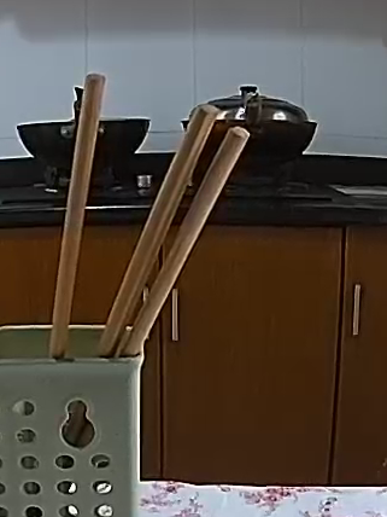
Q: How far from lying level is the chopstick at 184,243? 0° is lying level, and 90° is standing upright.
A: 61 degrees
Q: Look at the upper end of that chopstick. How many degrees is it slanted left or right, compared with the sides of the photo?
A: Right by 26 degrees
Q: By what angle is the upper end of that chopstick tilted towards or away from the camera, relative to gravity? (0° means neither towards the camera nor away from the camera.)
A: Towards by 18 degrees
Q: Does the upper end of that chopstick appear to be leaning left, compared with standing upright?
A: No
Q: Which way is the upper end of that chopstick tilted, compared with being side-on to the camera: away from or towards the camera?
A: Towards
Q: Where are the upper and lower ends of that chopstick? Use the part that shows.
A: 241,127 and 127,360
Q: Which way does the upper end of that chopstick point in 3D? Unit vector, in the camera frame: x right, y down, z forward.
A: x=0.41, y=-0.82, z=-0.41
